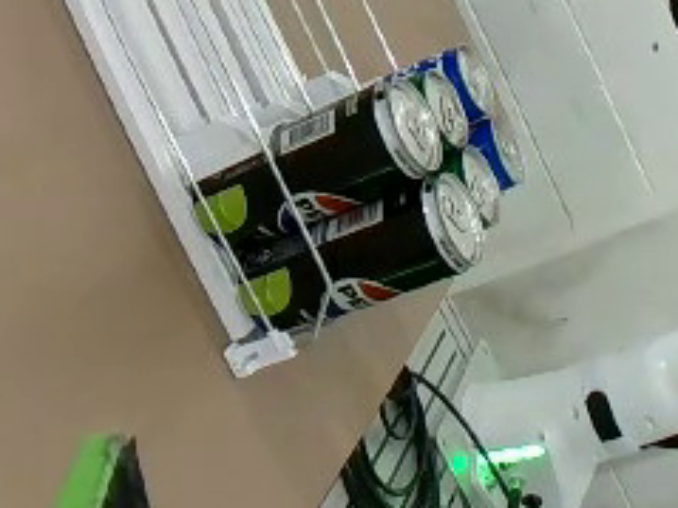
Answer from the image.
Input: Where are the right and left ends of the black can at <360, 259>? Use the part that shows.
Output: <479, 215> and <241, 303>
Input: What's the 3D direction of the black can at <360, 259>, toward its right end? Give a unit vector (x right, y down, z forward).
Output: [0.84, -0.32, -0.44]
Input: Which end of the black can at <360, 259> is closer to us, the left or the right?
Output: Right.
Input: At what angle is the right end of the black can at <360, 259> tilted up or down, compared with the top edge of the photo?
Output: Up by 20°.
